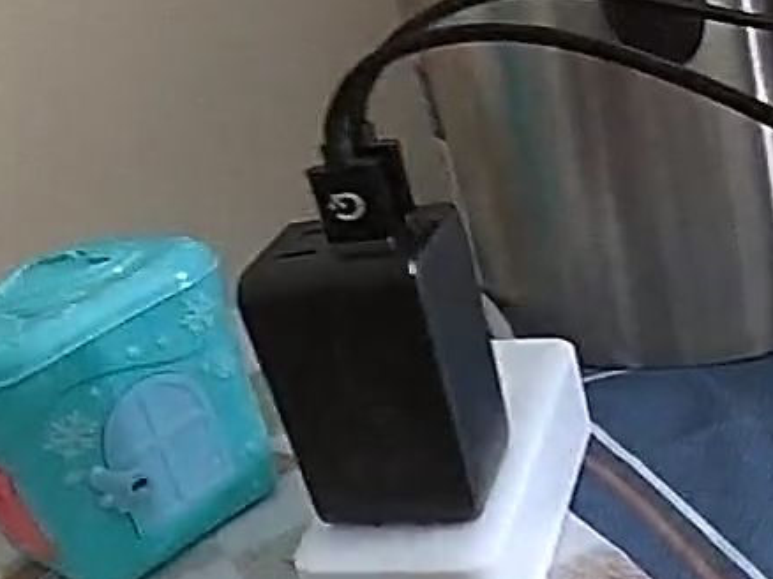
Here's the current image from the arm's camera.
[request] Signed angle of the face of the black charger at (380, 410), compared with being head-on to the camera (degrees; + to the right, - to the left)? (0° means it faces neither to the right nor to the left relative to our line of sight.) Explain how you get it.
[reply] Normal (right, down, forward): (-0.21, 0.42, -0.89)
Result: -14
